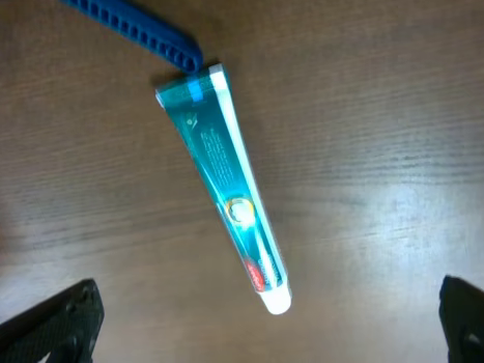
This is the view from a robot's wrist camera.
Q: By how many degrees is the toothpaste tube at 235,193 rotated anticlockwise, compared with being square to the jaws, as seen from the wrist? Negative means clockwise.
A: 19
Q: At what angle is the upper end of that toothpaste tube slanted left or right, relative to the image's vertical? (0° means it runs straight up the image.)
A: left by 22°
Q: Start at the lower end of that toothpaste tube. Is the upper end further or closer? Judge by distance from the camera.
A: closer
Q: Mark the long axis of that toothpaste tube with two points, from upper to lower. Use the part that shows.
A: 188,75 and 283,312
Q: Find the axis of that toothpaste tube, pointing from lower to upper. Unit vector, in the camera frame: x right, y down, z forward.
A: x=-0.34, y=-0.88, z=-0.33
